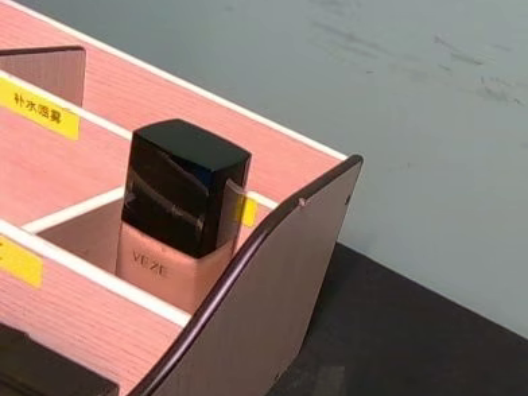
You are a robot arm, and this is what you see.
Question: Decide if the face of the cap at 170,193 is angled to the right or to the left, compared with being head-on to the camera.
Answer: left

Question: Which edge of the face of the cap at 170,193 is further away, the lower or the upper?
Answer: lower

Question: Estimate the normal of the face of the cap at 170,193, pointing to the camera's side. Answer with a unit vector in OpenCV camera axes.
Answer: x=-0.49, y=0.33, z=-0.81

